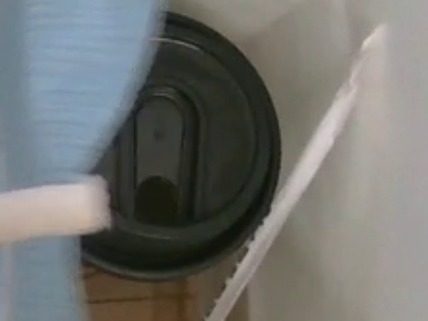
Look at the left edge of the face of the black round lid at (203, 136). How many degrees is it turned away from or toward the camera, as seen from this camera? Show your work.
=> Normal (right, down, forward): [0.35, -0.16, -0.92]
Result: Toward the camera by 20°
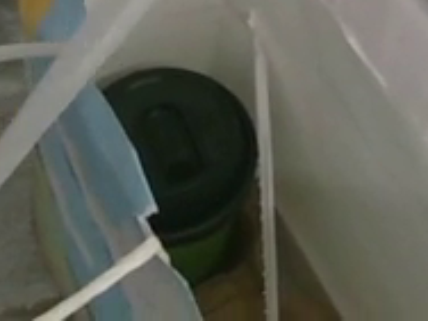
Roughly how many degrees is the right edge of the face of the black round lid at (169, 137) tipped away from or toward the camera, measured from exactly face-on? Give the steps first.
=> Normal (right, down, forward): [0.07, -0.51, -0.86]
Result: Away from the camera by 3°
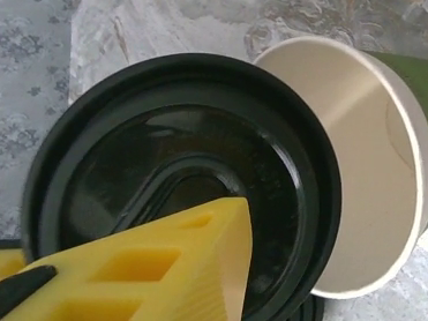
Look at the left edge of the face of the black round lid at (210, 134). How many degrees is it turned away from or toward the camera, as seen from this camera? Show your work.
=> Normal (right, down, forward): [-0.22, 0.16, -0.96]
Result: Away from the camera by 13°
